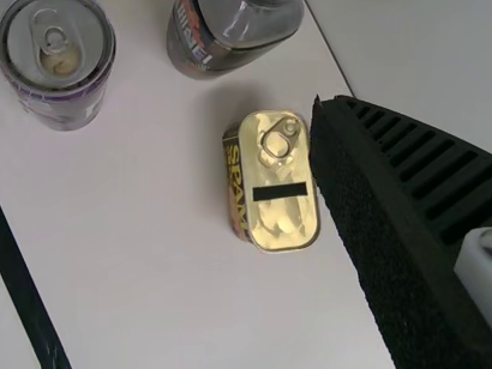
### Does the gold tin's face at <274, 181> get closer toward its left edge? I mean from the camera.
yes

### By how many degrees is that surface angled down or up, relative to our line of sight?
up by 7°

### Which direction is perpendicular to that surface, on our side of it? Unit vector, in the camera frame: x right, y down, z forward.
[0.21, -0.11, -0.97]

